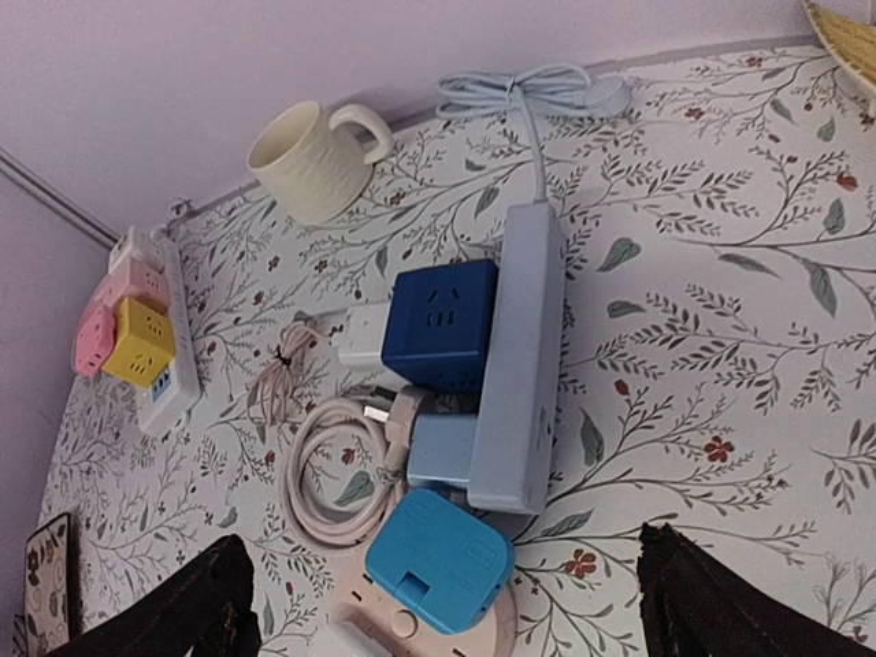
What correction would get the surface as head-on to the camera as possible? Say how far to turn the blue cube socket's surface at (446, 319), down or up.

Turn it 28 degrees down.

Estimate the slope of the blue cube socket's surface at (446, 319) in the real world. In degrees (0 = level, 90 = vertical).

1 degree.

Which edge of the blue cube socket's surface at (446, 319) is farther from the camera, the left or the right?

The left edge.

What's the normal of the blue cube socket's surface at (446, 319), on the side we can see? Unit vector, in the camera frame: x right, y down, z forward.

x=-0.45, y=-0.41, z=-0.79

